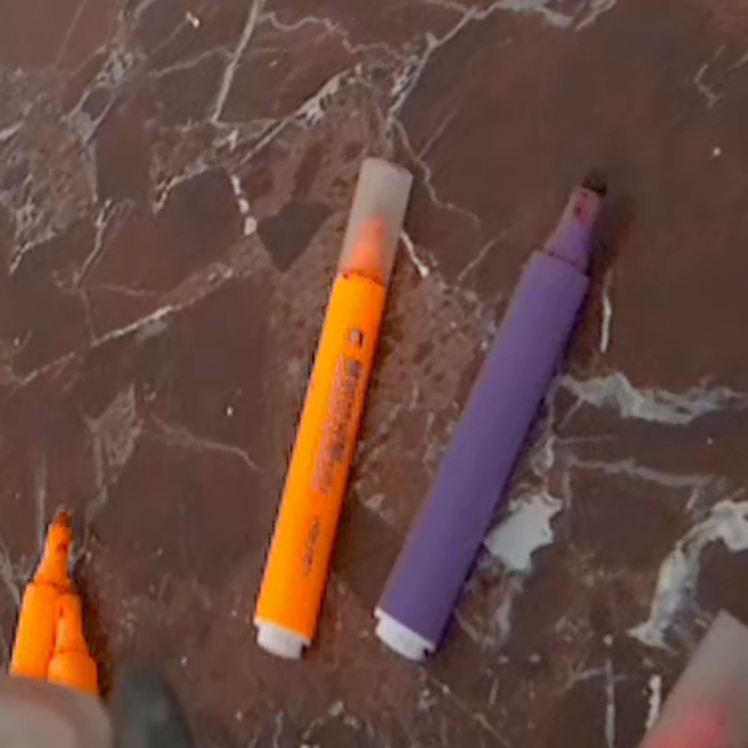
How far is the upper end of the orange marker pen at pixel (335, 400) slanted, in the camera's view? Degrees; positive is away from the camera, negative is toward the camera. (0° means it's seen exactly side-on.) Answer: 14
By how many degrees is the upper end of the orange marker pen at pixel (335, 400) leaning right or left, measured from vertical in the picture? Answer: 13° right.
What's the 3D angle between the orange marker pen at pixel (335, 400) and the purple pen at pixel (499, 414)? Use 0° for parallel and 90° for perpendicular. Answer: 17°.
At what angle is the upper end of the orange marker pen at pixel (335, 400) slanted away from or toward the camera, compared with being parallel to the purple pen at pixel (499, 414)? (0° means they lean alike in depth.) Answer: 13° away.
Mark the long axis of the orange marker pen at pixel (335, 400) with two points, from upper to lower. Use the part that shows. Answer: (389, 163) and (276, 654)
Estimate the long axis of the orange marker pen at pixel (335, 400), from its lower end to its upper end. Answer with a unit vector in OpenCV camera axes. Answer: x=0.25, y=-0.93, z=0.27
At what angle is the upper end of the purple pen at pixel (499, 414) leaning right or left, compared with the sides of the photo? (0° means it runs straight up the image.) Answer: 23° right.
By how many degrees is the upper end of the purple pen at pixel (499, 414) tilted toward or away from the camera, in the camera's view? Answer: 4° away.
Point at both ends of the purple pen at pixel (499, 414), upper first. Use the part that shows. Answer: (599, 185) and (396, 652)
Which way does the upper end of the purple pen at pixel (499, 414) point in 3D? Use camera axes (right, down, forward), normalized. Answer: x=0.45, y=-0.89, z=0.05
